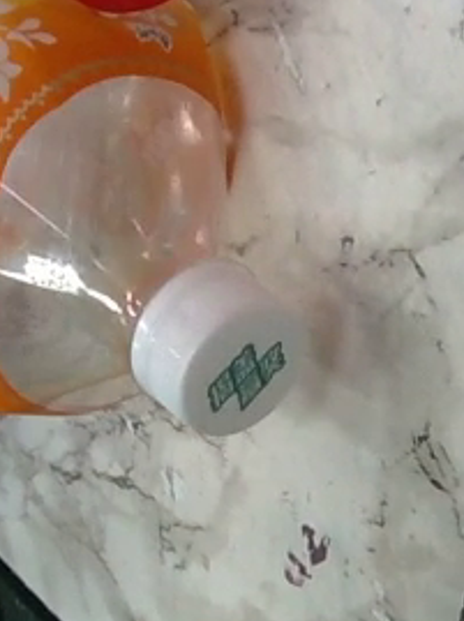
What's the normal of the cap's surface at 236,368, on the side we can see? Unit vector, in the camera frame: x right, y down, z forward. [0.56, 0.44, -0.70]
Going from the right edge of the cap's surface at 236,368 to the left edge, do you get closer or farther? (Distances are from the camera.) Closer
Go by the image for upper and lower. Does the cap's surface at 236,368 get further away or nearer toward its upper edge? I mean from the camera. Nearer
